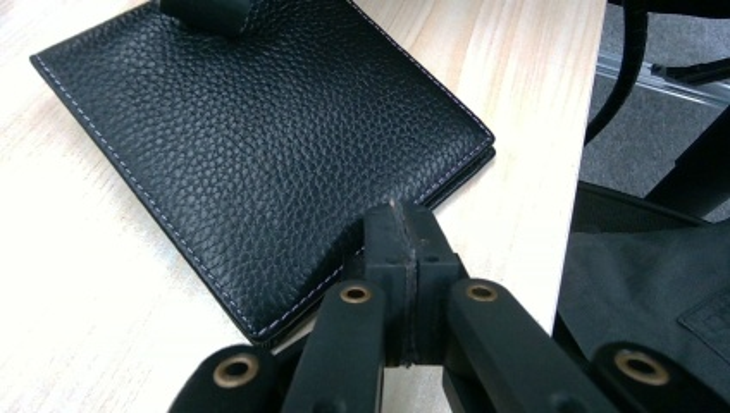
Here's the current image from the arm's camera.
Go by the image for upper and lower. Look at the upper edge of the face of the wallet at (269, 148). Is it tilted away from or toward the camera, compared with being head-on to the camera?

Away

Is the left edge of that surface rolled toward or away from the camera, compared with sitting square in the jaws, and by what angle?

6 deg toward

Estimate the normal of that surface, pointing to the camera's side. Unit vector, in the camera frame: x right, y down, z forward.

(0.11, -0.33, -0.94)

